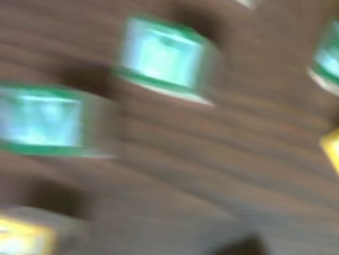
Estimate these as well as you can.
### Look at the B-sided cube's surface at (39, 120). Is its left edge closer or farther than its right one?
farther

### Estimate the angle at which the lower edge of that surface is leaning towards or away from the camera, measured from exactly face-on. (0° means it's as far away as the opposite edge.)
4° towards

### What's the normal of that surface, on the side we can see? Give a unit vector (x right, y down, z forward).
(-0.37, -0.06, -0.93)

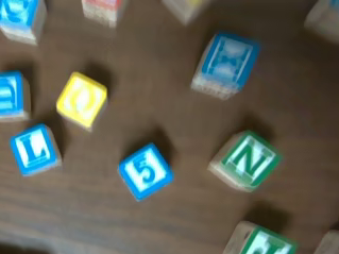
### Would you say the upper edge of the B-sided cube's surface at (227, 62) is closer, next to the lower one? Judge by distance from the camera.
no

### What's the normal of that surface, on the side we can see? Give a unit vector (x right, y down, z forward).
(0.13, -0.14, -0.98)

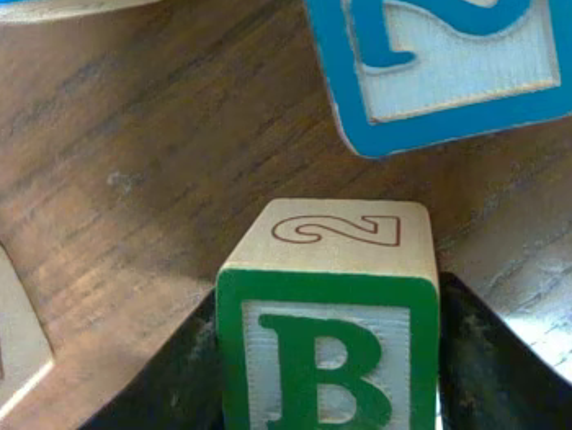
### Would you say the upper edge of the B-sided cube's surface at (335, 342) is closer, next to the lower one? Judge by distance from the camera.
yes

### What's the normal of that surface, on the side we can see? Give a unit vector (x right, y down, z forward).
(-0.19, 0.31, -0.93)

